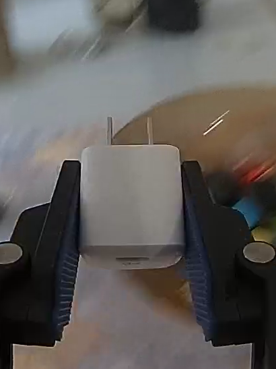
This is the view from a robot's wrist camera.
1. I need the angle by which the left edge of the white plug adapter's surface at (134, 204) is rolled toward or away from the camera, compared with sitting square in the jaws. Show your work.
Normal (right, down, forward): (0.02, -0.30, -0.95)
Line between the fingertips: (1.00, 0.00, 0.04)
Result: away by 1°
